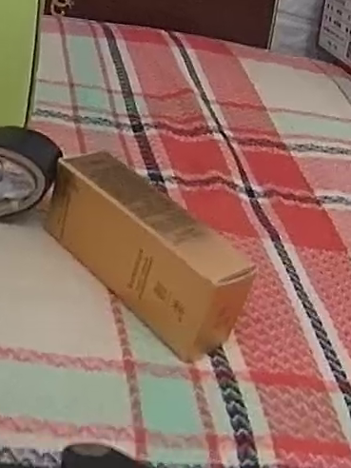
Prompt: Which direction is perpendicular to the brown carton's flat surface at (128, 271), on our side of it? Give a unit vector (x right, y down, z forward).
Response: [-0.64, 0.16, -0.75]

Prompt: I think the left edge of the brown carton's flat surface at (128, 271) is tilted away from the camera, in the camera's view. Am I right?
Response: yes

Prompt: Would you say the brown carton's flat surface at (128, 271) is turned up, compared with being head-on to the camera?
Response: no

